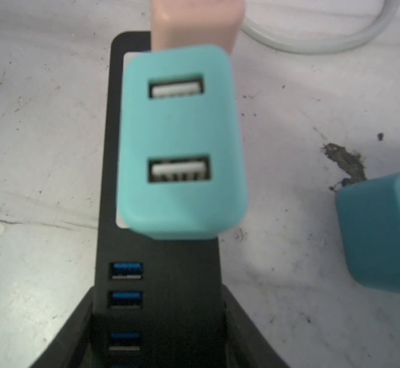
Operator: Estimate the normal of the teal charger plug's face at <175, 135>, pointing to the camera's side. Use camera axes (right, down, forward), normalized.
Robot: x=0.08, y=-0.24, z=-0.97
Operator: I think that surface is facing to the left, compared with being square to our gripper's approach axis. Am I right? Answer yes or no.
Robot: Yes
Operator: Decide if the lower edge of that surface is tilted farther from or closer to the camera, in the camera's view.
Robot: Closer
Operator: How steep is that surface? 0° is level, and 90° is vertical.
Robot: 5 degrees
